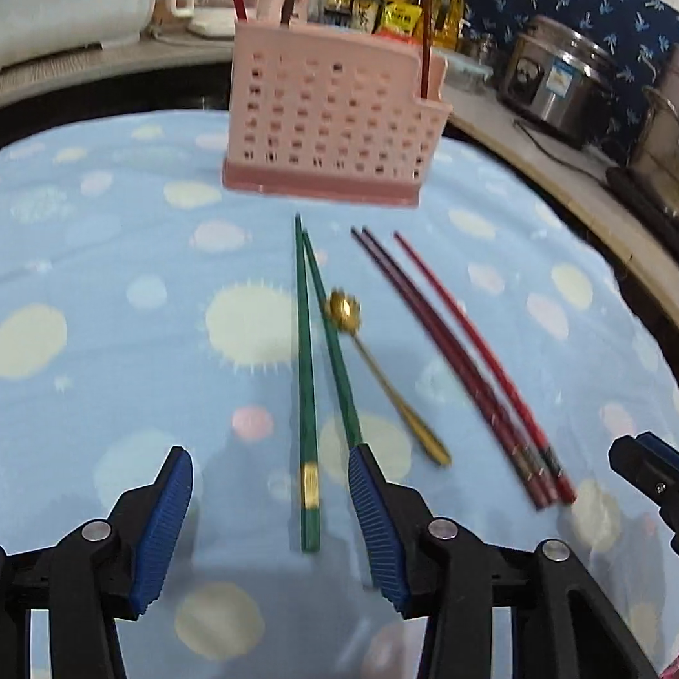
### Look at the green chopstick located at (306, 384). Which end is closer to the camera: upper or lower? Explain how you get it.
Ends: upper (297, 214); lower (311, 552)
Axis, lower to upper (right, down, forward): (-0.09, -0.77, 0.63)
Result: the lower end

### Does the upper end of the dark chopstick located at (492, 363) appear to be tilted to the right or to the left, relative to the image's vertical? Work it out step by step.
Ends: upper (394, 233); lower (572, 502)
Result: to the left

